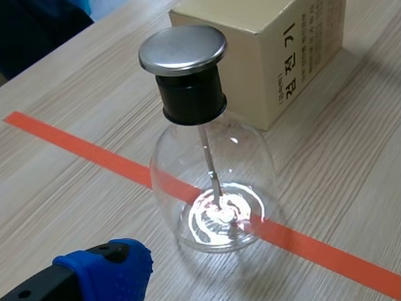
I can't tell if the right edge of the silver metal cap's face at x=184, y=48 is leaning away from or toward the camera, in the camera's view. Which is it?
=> Toward.
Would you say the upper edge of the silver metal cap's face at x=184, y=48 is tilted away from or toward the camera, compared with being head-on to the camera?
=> Away.
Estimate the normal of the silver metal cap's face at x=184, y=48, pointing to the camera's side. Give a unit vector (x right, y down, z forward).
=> [-0.18, -0.71, -0.68]
